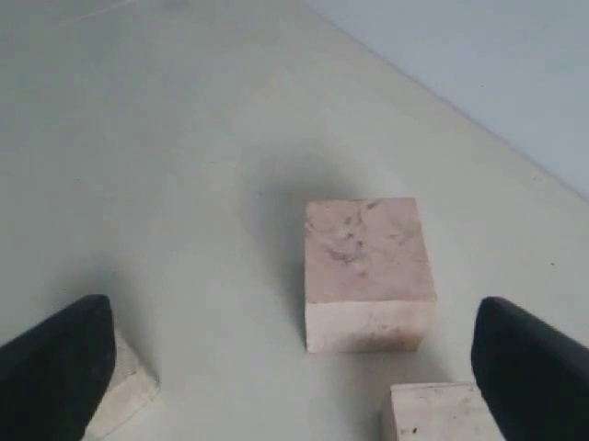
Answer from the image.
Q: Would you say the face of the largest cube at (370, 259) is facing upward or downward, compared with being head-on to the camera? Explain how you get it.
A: Normal (right, down, forward): [-0.06, -0.56, -0.82]
Result: upward
